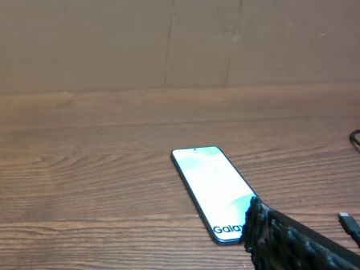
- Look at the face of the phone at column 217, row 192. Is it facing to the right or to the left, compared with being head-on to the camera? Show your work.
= Normal (right, down, forward): [0.11, -0.83, -0.55]
Result: Right
